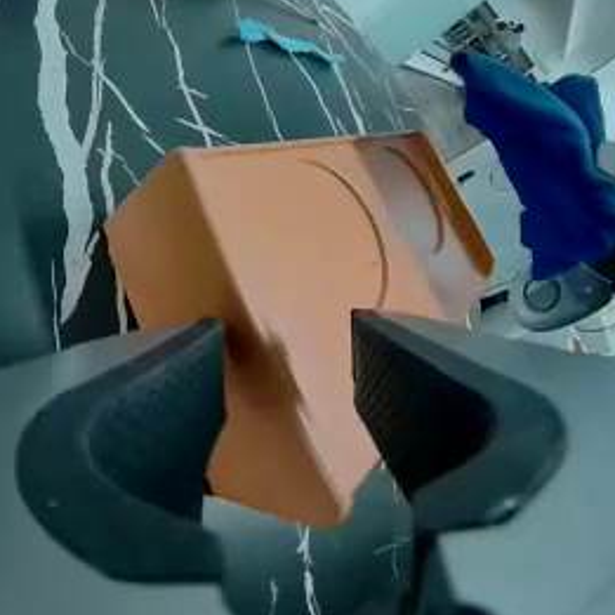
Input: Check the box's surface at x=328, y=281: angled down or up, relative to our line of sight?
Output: Up
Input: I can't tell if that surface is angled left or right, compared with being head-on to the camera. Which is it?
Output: Right
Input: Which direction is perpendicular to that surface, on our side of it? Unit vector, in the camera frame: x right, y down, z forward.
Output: x=0.69, y=-0.25, z=-0.68
